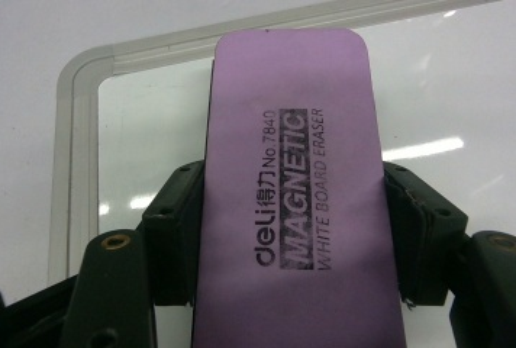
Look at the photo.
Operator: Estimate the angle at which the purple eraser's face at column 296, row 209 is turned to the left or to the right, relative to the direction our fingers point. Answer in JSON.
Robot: {"direction": "left", "degrees": 1}
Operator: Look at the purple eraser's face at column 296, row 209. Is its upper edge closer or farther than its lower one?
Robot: farther
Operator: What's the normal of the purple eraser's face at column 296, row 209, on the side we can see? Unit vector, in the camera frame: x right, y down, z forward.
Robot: (-0.02, -0.34, -0.94)
